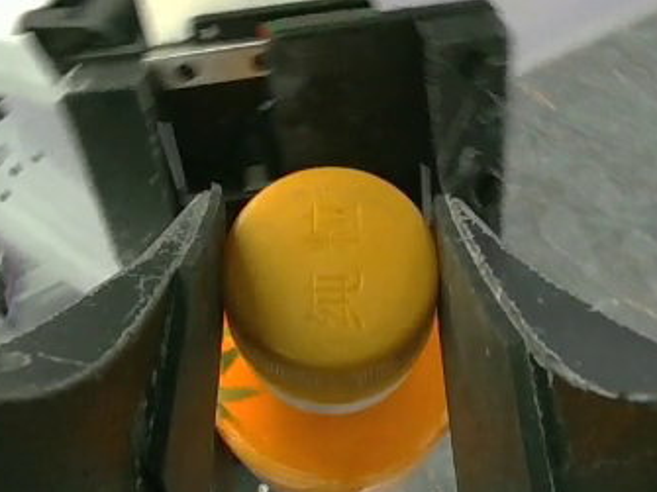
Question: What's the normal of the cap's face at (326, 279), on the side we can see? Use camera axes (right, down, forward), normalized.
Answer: (-0.03, -0.28, -0.96)

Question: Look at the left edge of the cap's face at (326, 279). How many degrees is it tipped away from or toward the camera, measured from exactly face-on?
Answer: away from the camera by 2 degrees

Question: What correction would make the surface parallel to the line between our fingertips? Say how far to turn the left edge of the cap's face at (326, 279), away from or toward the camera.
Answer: 0 degrees

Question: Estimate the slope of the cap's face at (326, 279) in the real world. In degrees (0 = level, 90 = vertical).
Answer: 30 degrees

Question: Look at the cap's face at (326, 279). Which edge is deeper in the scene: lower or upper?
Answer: the upper edge

